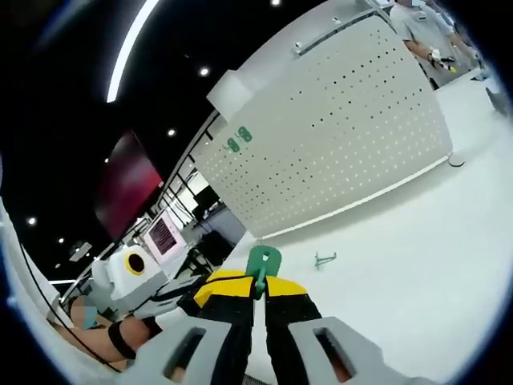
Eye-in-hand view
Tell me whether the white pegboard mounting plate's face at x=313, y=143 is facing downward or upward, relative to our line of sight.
Down
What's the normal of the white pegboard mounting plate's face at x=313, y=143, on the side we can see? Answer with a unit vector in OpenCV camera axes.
(-0.42, 0.50, -0.76)
